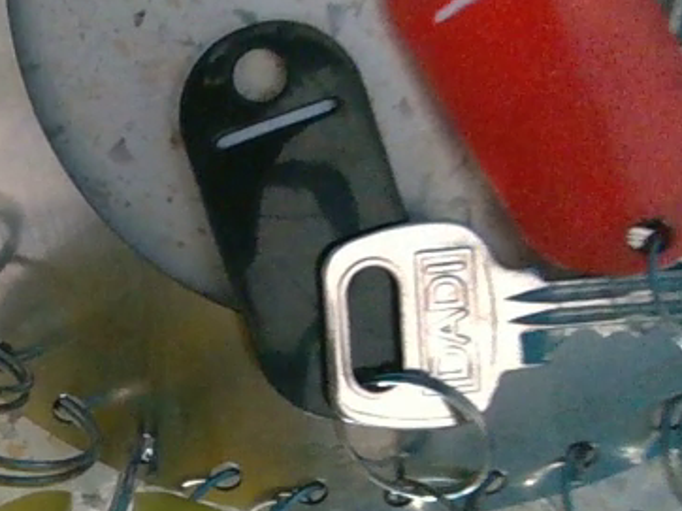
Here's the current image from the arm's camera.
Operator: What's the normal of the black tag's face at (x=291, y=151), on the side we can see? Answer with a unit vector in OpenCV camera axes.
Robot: [0.23, 0.13, -0.96]
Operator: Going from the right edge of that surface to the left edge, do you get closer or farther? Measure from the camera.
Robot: Closer
